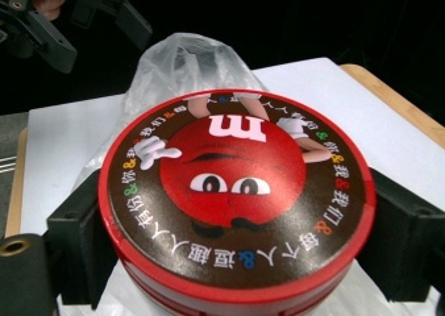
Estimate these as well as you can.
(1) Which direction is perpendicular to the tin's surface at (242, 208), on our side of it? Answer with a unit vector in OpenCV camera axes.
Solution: x=0.03, y=-0.68, z=-0.74
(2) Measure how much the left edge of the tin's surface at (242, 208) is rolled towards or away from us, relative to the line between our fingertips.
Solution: away by 1°
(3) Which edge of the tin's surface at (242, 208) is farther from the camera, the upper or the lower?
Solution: upper
